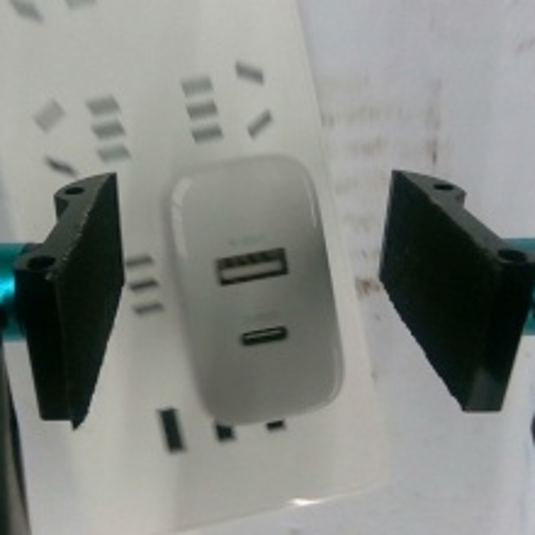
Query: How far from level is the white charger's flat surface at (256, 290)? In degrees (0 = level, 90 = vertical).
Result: 1 deg.
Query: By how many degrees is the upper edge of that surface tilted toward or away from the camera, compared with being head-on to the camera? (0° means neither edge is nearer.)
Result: Toward by 8 deg.
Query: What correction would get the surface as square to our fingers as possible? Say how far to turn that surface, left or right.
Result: Turn it left by 1 deg.
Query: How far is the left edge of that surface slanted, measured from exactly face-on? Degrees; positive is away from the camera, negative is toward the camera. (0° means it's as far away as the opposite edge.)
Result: -6
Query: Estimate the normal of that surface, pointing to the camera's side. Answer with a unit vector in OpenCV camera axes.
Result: (0.12, 0.10, -0.99)
